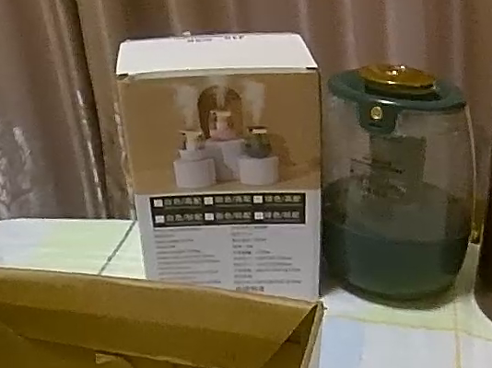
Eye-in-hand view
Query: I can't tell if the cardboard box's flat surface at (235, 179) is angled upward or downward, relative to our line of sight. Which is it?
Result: Downward
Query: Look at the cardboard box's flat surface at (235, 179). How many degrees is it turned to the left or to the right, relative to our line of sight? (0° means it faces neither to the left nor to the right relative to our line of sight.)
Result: To the right by 3 deg
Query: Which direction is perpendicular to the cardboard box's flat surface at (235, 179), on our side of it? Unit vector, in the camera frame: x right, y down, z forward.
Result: (0.07, 0.39, -0.92)
